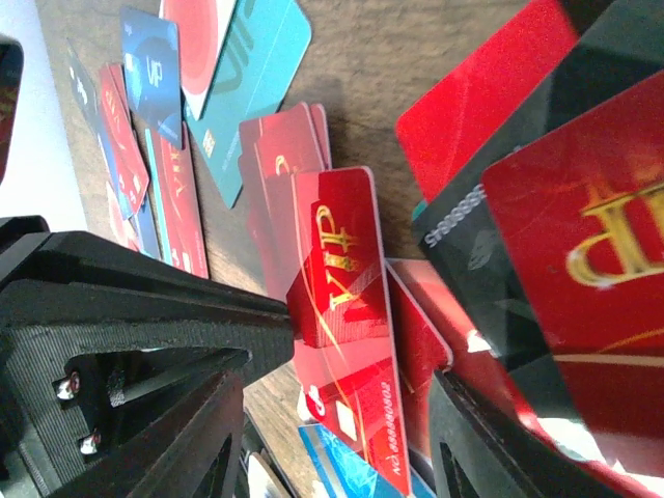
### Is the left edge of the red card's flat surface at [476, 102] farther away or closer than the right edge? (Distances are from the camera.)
Farther away.

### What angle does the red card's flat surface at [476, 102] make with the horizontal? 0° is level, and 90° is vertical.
2 degrees.

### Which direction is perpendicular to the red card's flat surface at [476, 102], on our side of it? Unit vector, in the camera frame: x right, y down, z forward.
x=-0.76, y=0.21, z=-0.61

